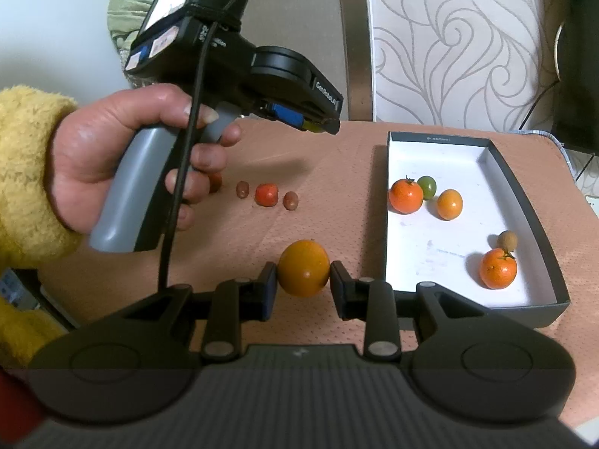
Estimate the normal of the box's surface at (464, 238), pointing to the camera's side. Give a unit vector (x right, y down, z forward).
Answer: (-0.12, -0.74, -0.66)
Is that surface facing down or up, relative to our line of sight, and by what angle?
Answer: 47 deg up
